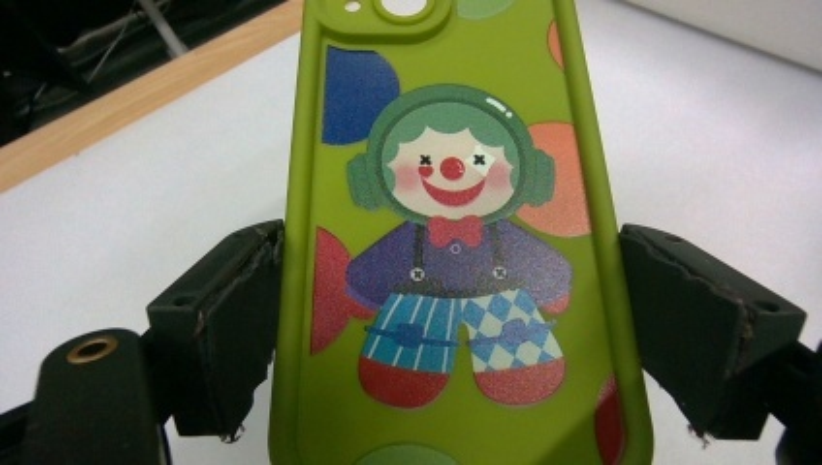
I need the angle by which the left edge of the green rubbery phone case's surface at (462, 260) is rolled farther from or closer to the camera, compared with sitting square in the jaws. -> closer to the camera by 1 degree
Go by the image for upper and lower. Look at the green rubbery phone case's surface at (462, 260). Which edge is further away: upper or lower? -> the upper edge
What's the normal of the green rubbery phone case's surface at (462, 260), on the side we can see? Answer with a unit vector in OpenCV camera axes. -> [0.01, -0.31, -0.95]
